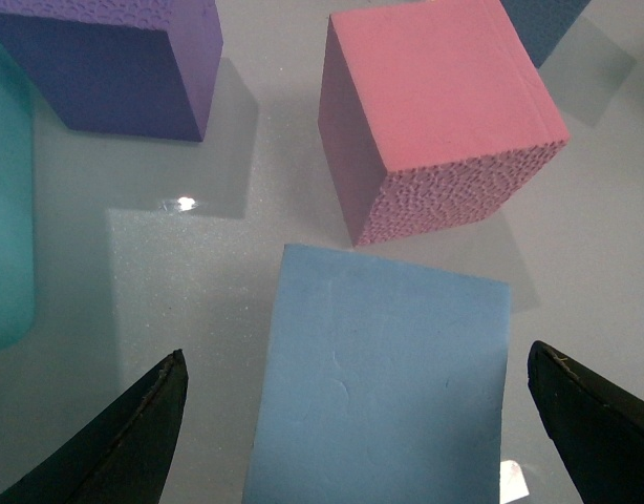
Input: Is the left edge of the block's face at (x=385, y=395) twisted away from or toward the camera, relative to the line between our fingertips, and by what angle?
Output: 1° toward
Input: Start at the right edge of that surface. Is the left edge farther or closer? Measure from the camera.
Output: closer
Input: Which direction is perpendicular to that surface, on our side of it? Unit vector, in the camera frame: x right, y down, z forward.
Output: (0.07, -0.35, -0.93)
